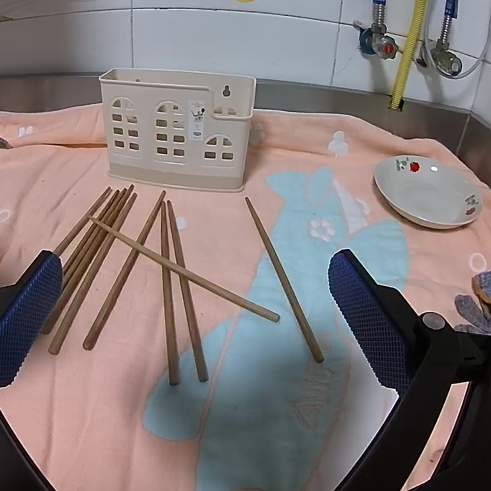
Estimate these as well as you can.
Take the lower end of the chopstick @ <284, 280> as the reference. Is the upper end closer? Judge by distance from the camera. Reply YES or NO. NO
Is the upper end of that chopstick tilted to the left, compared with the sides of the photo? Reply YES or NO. YES
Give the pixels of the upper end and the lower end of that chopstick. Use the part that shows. <246, 197> and <320, 362>
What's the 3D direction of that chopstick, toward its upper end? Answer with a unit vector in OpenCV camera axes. x=-0.26, y=-0.68, z=0.68
